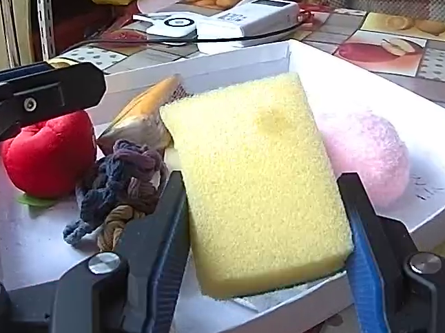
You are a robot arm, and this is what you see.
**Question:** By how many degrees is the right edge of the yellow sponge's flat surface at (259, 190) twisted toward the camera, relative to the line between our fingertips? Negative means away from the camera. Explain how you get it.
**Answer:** Normal (right, down, forward): (-0.25, -0.41, -0.87)
Line between the fingertips: (1.00, 0.01, -0.09)
Result: 10

